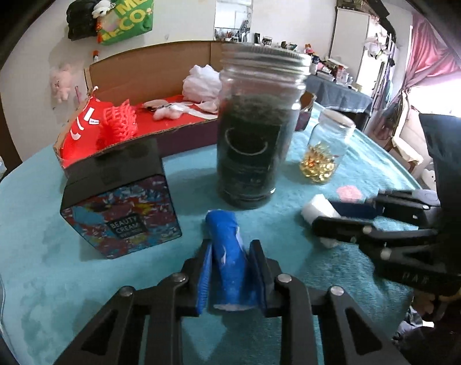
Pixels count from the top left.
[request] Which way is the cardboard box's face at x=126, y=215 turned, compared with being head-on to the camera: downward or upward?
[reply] Down
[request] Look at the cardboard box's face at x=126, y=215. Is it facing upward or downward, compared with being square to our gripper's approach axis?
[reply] Down
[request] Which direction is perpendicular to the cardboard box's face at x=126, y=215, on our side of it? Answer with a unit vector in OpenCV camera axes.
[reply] x=0.44, y=0.64, z=-0.63
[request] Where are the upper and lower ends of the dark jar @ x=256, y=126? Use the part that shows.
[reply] x=266, y=46 and x=244, y=208
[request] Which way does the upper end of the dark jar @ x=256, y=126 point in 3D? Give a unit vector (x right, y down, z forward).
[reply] x=0.05, y=-0.75, z=-0.66
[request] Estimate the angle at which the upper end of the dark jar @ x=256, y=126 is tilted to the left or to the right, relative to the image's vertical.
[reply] 8 degrees right
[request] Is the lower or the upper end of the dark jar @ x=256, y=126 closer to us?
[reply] Upper
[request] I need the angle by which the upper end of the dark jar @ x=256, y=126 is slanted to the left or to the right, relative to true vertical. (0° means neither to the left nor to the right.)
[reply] 1 degree left
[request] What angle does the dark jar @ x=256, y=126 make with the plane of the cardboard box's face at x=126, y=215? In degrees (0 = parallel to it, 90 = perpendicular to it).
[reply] 3 degrees
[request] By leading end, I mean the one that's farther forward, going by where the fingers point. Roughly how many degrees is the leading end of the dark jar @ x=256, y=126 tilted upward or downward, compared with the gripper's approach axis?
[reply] 58 degrees down
